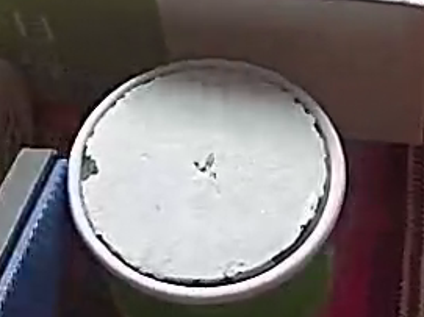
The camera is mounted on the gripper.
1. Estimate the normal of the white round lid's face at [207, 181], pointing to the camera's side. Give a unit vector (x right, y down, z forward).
(-0.10, -0.51, -0.86)
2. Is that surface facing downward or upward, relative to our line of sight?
up
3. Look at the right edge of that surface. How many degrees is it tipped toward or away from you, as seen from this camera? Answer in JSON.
{"direction": "toward", "degrees": 7}
